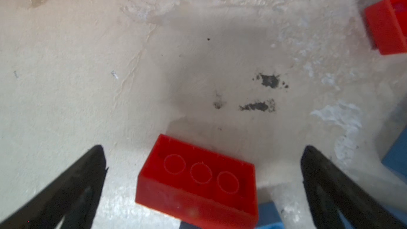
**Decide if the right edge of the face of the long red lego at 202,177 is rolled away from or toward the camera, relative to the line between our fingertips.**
Away

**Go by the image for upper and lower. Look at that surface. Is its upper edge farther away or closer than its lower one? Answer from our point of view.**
Farther away

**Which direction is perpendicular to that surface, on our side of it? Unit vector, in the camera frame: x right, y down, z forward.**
[0.20, -0.69, -0.70]

